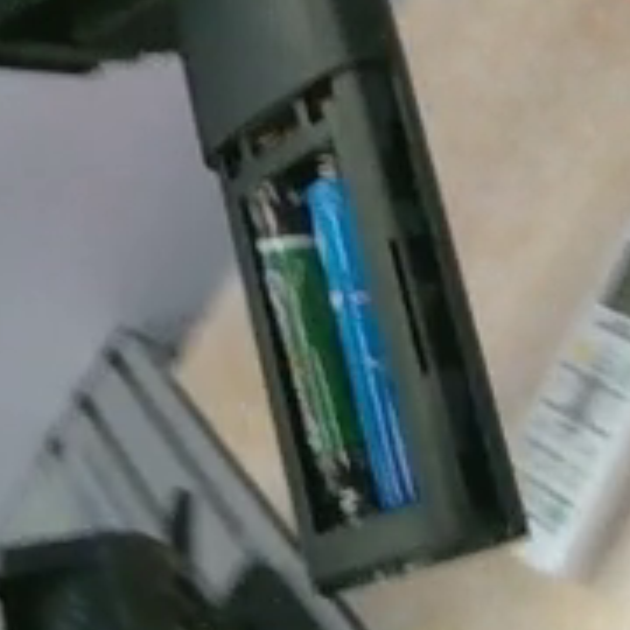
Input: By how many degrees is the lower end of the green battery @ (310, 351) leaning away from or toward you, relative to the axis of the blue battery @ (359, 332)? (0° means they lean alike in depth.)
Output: 2 degrees toward
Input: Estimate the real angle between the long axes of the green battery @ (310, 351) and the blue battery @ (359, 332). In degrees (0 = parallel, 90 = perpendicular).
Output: 3 degrees
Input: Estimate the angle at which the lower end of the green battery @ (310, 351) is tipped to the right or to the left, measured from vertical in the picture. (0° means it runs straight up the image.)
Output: 14 degrees right
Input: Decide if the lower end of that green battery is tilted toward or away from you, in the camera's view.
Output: toward
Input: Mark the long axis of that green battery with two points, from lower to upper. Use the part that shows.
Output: (353, 517) and (268, 188)
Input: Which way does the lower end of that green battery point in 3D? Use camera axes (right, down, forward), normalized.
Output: (0.25, 0.95, -0.19)
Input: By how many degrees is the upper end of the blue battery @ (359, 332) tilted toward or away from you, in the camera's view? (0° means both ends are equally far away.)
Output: 8 degrees away
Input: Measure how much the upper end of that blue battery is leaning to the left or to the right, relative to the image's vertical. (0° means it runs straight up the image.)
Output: 13 degrees left
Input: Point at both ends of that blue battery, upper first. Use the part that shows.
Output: (320, 163) and (400, 506)
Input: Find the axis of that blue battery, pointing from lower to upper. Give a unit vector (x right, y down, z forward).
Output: (-0.22, -0.96, 0.16)
